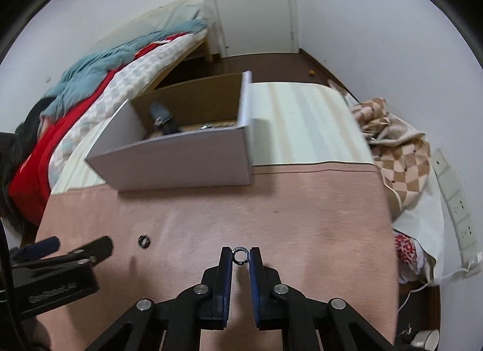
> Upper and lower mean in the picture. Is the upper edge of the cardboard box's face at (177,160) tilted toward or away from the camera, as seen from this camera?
toward the camera
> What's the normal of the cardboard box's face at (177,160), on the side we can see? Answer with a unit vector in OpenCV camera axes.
[-0.04, 0.79, -0.61]
